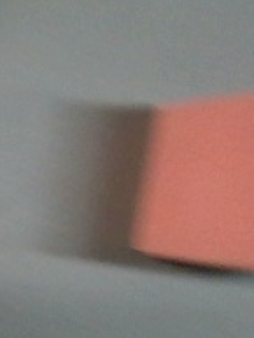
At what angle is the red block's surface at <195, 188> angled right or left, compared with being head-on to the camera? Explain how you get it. Normal (right, down, forward): [-0.80, -0.18, -0.58]
Result: Left by 50 degrees.
